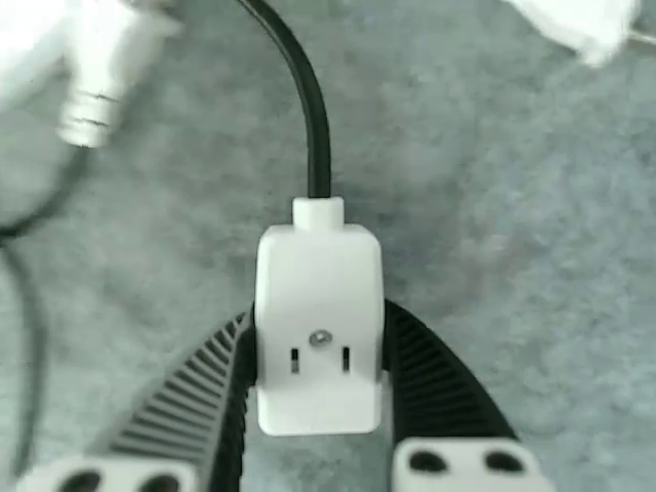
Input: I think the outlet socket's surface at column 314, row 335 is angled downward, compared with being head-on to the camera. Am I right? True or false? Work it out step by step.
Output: Normal (right, down, forward): (0.03, 0.11, -0.99)
Result: True
